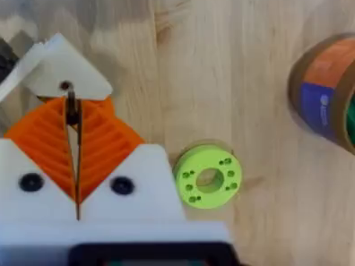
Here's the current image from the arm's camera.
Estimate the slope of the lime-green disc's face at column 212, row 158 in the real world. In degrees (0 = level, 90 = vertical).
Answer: 1°.
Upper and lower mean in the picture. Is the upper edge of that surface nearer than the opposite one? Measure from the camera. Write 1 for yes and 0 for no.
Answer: 1
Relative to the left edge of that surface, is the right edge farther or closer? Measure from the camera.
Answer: Farther.
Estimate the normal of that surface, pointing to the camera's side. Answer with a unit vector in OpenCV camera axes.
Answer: [0.34, 0.34, -0.88]
